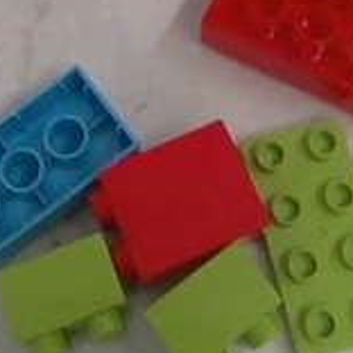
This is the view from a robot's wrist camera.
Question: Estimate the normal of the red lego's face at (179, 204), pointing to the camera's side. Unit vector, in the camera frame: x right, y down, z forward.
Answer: [-0.01, -0.19, -0.98]

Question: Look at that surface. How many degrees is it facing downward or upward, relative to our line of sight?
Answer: 9° up.

